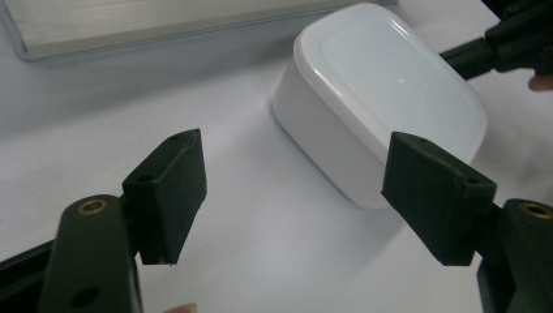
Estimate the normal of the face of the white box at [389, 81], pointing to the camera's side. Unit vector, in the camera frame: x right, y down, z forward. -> (0.36, -0.40, -0.85)
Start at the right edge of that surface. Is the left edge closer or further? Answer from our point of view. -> closer
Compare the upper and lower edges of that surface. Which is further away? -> the upper edge
